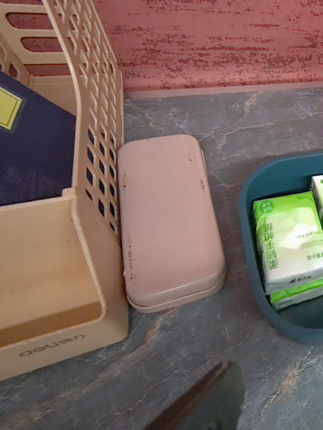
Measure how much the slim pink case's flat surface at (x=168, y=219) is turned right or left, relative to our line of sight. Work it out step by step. Normal (right, down, forward): [-0.23, -0.57, -0.79]
Result: 16° left
